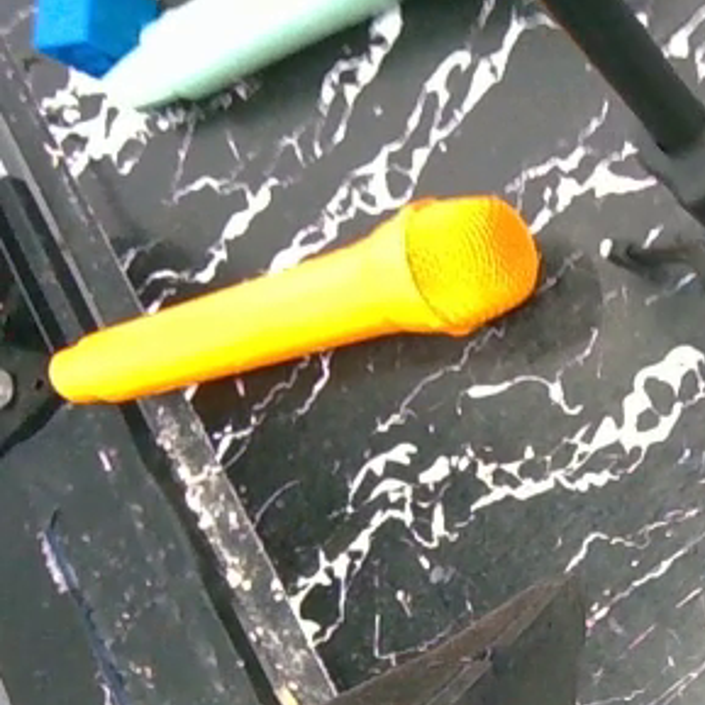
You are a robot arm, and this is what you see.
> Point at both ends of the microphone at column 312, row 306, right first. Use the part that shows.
column 532, row 239 and column 53, row 386
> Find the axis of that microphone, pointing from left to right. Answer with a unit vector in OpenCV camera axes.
(0.71, -0.23, -0.67)
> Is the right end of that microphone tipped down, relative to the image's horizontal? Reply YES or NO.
NO
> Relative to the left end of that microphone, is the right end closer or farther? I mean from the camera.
closer
